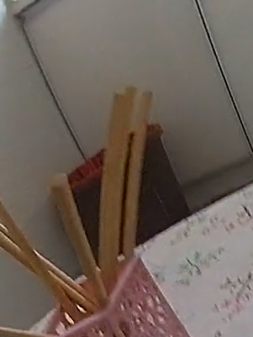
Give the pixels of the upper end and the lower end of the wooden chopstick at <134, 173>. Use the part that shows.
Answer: <146, 91> and <128, 257>
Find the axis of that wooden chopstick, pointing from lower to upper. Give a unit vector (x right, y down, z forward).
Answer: [0.03, -1.00, 0.08]
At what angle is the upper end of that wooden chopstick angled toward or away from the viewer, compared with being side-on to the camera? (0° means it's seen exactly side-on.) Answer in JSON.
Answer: {"direction": "away", "degrees": 4}
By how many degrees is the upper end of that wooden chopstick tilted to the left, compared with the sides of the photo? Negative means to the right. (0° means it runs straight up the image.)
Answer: -6
